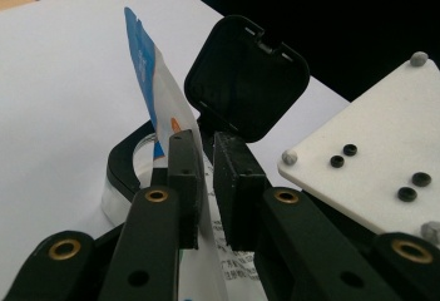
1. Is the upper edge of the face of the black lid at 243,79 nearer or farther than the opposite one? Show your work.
Normal (right, down, forward): (-0.37, 0.41, -0.83)
Result: nearer
